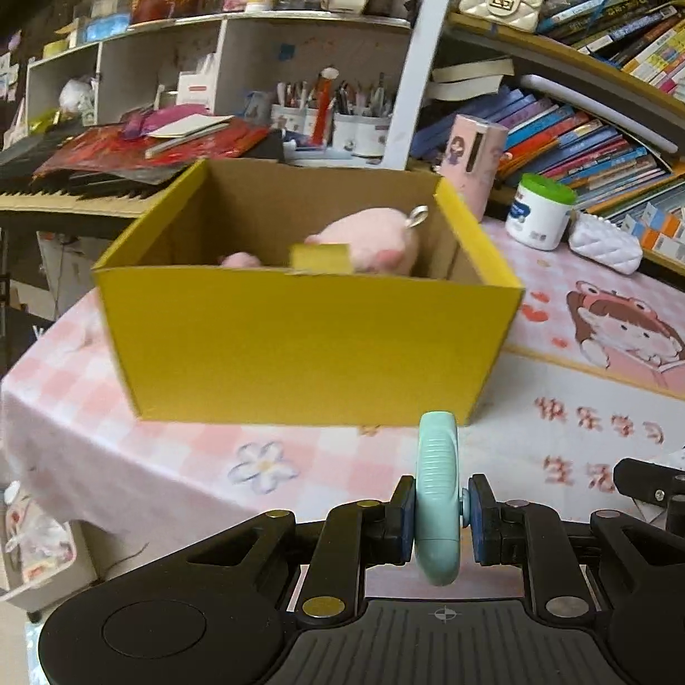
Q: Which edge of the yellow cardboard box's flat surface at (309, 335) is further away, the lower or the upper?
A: Lower.
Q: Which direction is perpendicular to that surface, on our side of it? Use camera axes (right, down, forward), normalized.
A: x=0.03, y=0.65, z=-0.76
